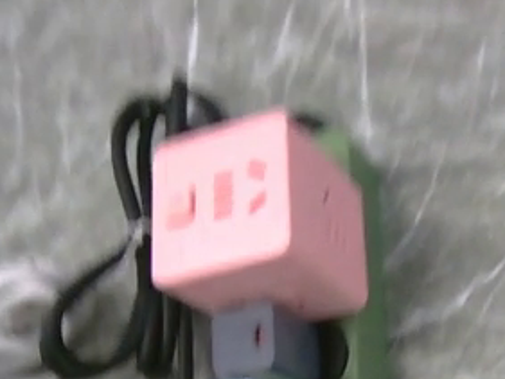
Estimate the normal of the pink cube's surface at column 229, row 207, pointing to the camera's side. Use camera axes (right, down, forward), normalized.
[-0.57, -0.45, -0.69]
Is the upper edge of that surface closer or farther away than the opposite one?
farther away
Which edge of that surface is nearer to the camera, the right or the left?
the right edge
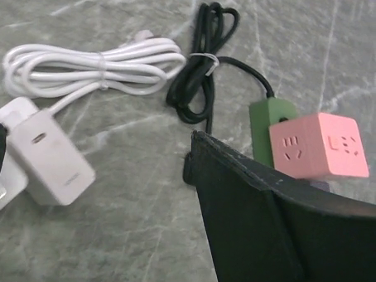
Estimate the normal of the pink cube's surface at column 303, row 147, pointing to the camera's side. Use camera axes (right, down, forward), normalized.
[-0.80, -0.09, -0.60]
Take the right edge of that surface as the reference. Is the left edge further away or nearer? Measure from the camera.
further away
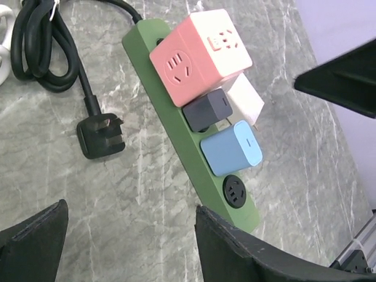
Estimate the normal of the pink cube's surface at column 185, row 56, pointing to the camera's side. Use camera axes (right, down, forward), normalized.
[-0.57, 0.33, -0.75]
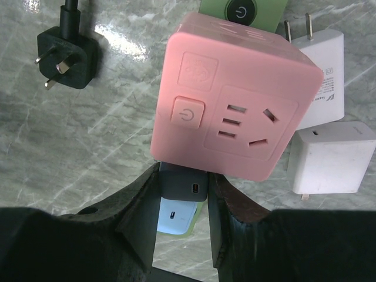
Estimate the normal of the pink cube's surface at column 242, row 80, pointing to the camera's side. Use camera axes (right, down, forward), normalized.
[-0.09, 0.56, -0.83]
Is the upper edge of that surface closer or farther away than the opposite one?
closer
